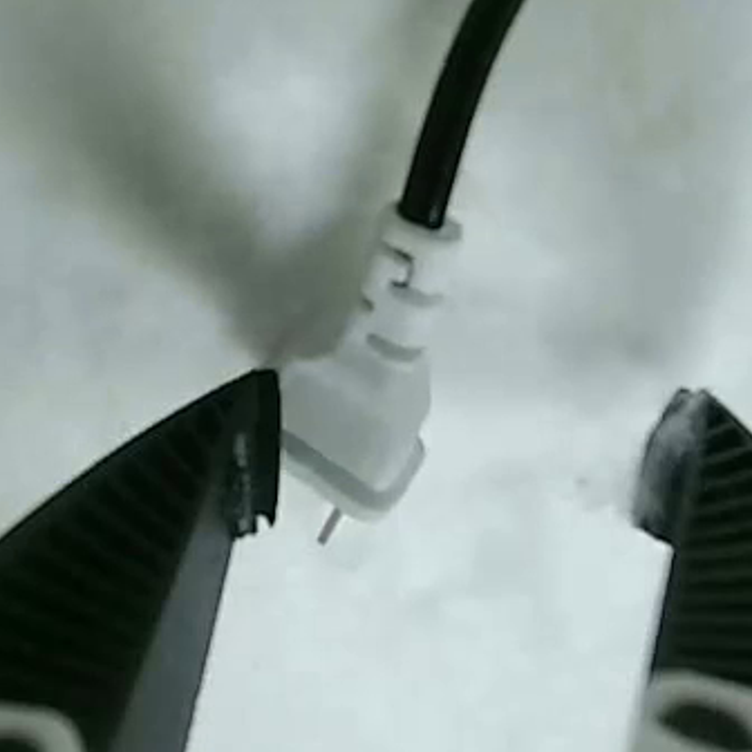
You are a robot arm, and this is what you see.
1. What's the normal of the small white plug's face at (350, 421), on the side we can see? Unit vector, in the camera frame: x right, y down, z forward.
(-0.15, 0.31, -0.94)
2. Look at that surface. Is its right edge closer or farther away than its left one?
Closer.
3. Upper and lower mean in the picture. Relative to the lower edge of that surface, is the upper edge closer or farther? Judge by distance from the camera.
Closer.
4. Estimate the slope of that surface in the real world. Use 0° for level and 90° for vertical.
23 degrees.
